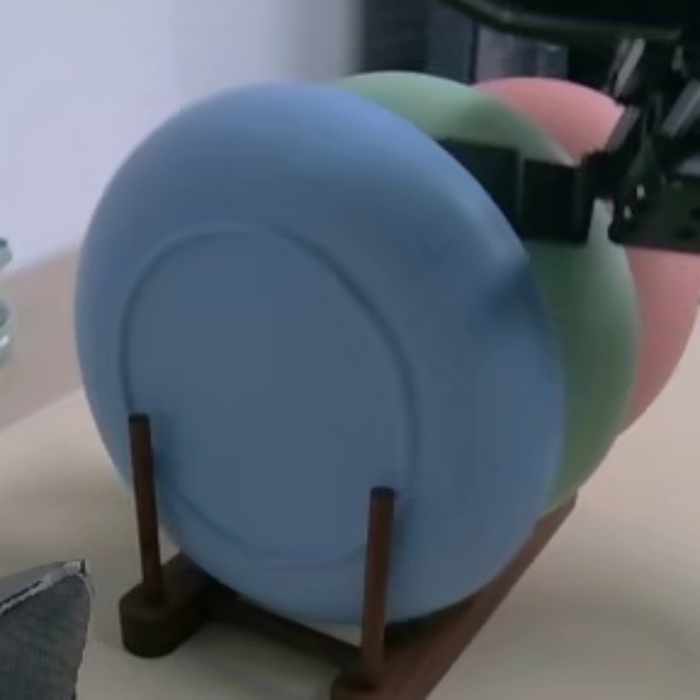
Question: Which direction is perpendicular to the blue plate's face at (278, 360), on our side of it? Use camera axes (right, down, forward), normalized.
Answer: (-0.50, 0.29, -0.82)

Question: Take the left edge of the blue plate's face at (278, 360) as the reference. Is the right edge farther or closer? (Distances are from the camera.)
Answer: closer

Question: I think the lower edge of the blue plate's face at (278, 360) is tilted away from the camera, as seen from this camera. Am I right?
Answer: yep

